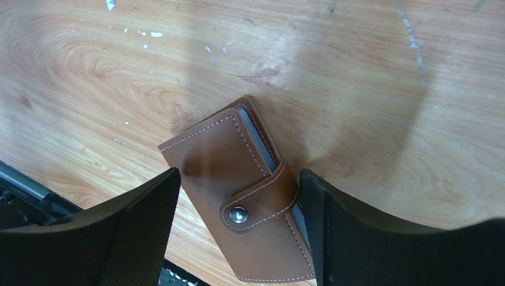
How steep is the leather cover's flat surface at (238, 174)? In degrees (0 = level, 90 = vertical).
8 deg
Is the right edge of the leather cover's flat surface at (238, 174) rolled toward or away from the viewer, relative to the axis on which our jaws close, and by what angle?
19 deg toward the viewer
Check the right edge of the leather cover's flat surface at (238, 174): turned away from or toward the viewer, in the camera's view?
toward the viewer
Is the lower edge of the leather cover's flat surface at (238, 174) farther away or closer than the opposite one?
farther away
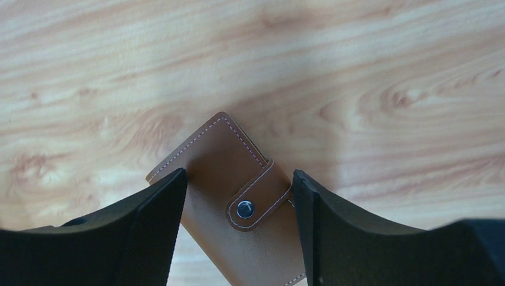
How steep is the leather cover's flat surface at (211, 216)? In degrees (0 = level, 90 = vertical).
5 deg
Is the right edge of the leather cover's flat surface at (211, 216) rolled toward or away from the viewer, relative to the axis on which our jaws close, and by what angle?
5 deg toward the viewer
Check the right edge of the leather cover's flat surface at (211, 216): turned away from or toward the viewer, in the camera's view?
toward the viewer
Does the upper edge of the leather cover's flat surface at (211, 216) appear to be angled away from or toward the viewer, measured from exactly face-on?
toward the viewer
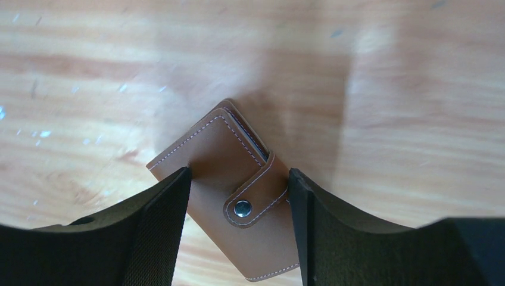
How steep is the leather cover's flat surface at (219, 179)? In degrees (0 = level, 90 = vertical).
9 deg
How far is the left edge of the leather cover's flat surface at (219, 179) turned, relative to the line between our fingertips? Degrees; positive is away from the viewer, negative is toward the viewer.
8
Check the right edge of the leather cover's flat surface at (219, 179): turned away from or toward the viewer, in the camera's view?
toward the viewer
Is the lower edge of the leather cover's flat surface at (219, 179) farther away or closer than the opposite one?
farther away
